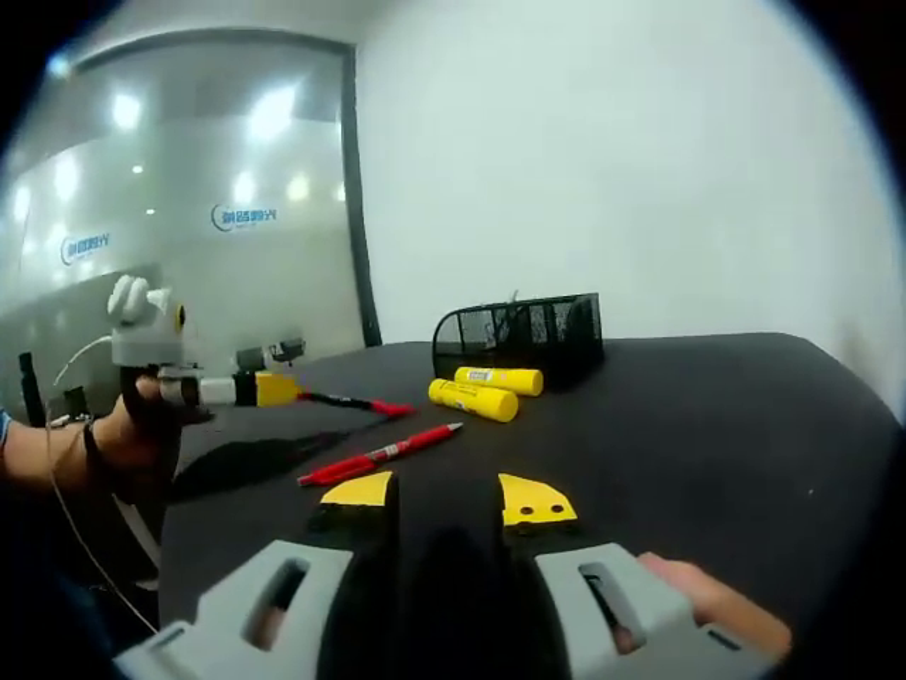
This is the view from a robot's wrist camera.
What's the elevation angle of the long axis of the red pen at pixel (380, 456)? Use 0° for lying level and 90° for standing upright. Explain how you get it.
Ends: left (299, 484); right (461, 423)
Axis, right to left (right, down, forward): x=-0.80, y=0.20, z=-0.56
Up: x=-0.15, y=-0.98, z=-0.13
Result: 0 degrees
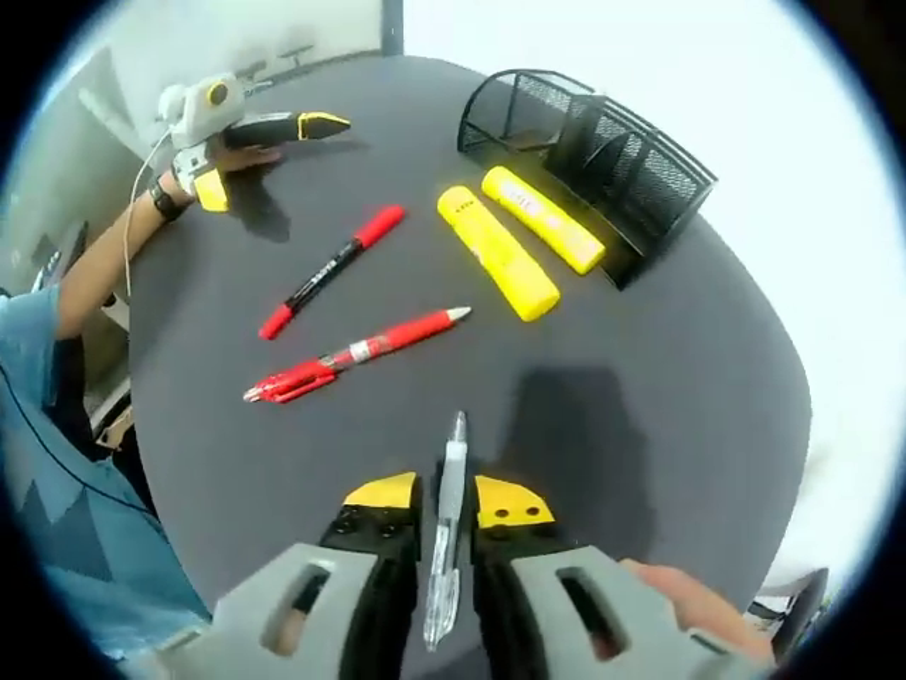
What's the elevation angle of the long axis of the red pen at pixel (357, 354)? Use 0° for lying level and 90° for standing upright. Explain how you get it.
Ends: right (470, 307); left (246, 403)
Axis, left to right (right, down, forward): x=0.89, y=-0.39, z=0.25
Up: x=0.09, y=-0.42, z=-0.90
Result: 1 degree
